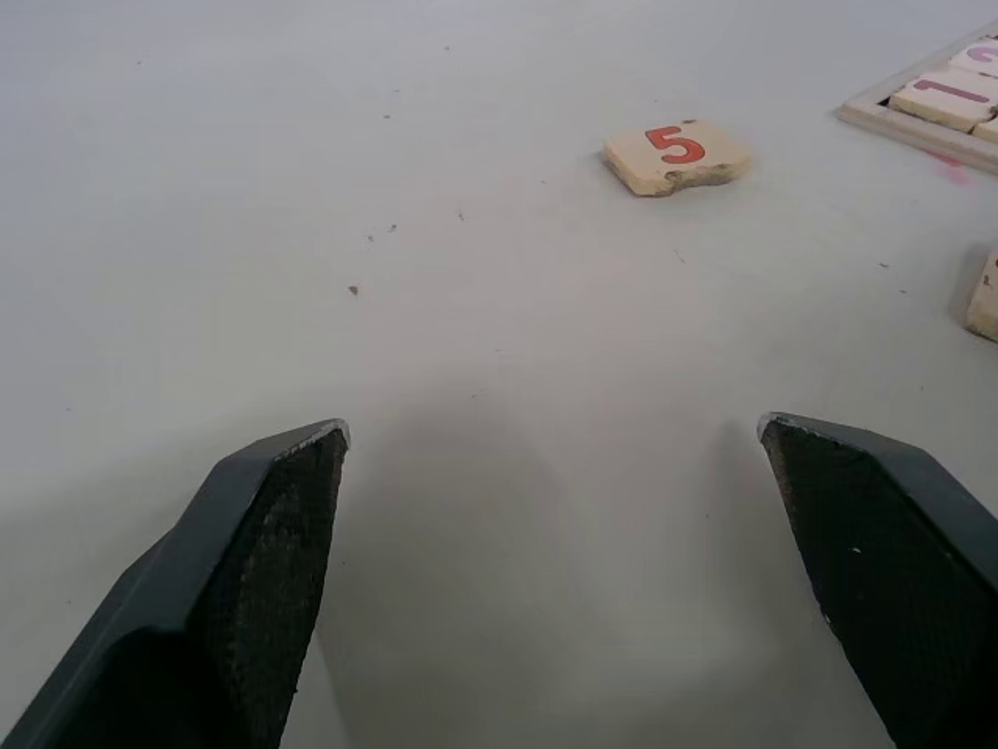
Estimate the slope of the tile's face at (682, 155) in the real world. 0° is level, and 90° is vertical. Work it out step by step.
Normal (right, down, forward): [-0.04, -0.66, -0.75]
Up: [-0.03, -0.68, -0.73]
Result: 2 deg

